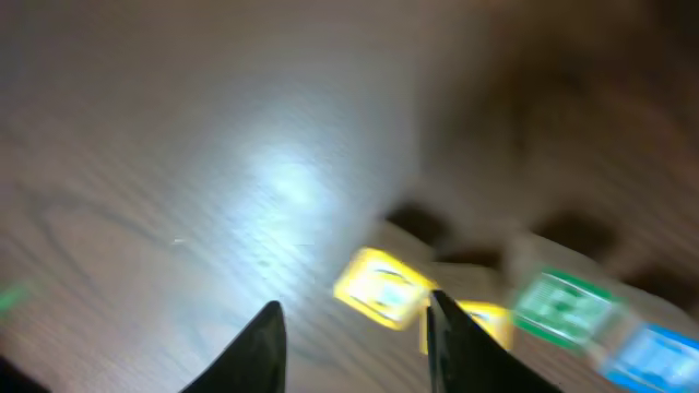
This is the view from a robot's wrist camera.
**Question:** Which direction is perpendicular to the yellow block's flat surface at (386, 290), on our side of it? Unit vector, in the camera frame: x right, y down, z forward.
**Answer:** (-0.18, 0.38, -0.91)

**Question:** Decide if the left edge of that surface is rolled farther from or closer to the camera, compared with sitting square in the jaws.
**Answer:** farther from the camera

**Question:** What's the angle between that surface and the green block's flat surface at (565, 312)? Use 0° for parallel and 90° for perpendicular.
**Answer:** 10°

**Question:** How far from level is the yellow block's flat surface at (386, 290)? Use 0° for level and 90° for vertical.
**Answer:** 3°

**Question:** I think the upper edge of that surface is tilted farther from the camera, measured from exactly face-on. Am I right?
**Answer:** no

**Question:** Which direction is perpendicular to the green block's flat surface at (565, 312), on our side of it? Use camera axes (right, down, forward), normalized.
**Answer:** (-0.22, 0.21, -0.95)

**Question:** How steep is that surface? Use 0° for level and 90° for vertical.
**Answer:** 8°

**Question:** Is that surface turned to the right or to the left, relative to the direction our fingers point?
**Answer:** to the left

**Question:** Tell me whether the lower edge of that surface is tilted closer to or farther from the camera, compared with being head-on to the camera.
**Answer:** farther from the camera

